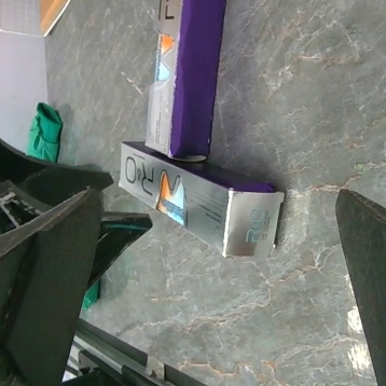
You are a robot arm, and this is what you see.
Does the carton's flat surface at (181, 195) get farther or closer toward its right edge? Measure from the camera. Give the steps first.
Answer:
Normal (right, down, forward): [-0.85, 0.10, -0.52]
Result: Closer.
